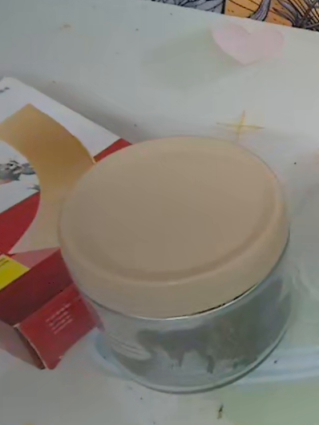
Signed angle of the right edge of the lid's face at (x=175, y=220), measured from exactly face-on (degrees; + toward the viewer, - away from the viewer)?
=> 8
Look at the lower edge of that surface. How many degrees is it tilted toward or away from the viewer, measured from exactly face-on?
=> 33° toward the viewer.
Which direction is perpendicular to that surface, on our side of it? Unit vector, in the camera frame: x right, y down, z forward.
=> (-0.12, -0.56, -0.82)
